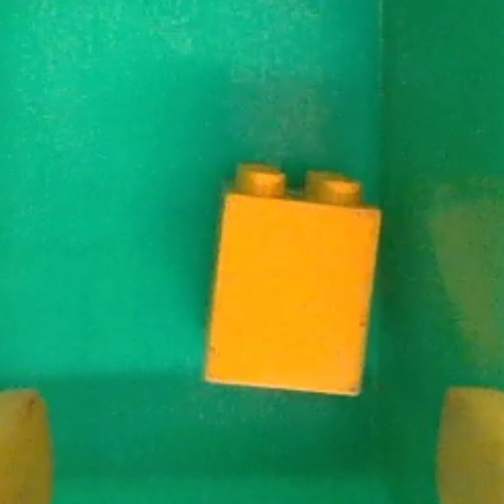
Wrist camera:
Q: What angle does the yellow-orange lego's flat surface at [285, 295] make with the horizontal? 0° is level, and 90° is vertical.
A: 3 degrees
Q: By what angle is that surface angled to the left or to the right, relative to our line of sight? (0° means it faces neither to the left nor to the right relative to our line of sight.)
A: 8 degrees to the right
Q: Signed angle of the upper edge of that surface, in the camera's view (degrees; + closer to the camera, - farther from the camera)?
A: 17
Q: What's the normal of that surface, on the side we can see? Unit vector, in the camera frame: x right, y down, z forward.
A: x=0.09, y=0.24, z=-0.97
